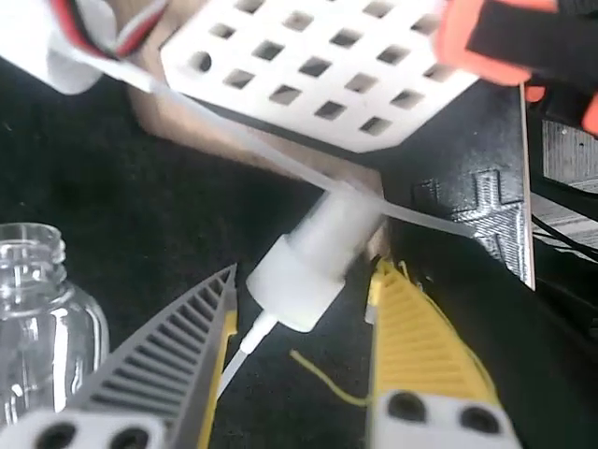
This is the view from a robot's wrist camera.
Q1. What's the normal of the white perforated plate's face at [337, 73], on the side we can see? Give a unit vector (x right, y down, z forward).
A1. x=-0.03, y=0.36, z=-0.93

